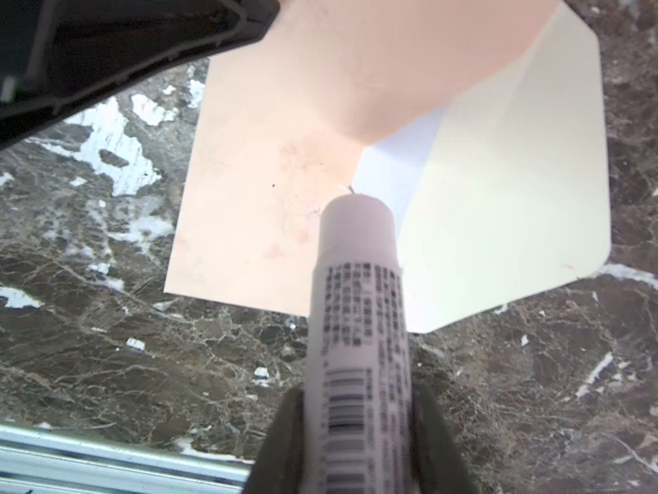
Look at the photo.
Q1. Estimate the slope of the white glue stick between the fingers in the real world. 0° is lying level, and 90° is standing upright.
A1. 73 degrees

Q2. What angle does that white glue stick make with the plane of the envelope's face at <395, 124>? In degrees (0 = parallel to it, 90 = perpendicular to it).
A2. 73 degrees

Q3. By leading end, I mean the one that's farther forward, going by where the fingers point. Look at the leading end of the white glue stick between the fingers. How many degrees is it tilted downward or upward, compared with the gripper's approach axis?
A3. up by 16 degrees

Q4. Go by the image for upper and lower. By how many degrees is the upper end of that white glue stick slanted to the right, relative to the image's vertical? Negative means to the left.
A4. -1

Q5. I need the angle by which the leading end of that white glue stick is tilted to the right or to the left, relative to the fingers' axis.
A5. 0 degrees

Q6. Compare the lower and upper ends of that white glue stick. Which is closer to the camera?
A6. lower

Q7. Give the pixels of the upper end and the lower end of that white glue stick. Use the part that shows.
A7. <353, 194> and <360, 493>

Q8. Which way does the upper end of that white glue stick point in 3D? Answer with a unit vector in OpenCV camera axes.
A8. x=0.02, y=-0.84, z=0.54

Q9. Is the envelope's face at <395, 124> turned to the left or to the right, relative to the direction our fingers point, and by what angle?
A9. right by 5 degrees

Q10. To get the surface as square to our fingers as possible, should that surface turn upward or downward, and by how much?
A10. 0 degrees

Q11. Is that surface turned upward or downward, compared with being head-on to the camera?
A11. down

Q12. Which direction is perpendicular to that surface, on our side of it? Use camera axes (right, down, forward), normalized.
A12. x=0.05, y=0.66, z=-0.75

